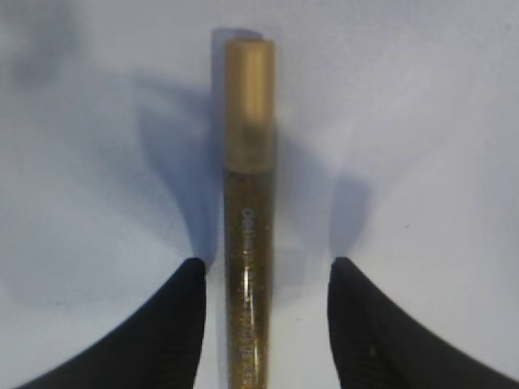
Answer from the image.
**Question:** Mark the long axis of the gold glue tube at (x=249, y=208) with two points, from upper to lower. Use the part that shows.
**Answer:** (x=250, y=39) and (x=249, y=388)

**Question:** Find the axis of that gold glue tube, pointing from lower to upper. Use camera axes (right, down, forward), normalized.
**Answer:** x=0.01, y=-0.94, z=-0.35

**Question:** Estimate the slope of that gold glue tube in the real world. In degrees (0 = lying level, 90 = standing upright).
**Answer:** 5°.

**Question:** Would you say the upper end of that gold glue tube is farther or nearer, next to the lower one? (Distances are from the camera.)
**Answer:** Nearer.

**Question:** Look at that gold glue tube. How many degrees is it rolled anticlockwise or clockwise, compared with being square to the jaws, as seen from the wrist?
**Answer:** 0°.

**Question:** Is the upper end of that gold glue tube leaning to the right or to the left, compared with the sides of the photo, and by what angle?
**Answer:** 0°.

